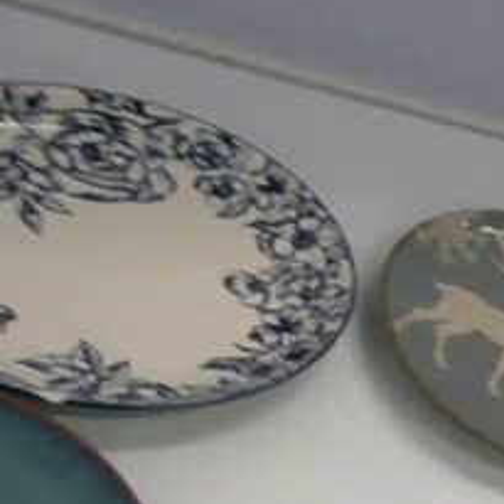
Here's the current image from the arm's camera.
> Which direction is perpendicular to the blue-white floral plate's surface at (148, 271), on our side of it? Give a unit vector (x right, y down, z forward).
x=0.16, y=-0.70, z=-0.69
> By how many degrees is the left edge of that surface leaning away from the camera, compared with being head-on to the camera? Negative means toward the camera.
-8
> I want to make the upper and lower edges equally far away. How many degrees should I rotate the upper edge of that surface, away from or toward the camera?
Turn it toward the camera by 44 deg
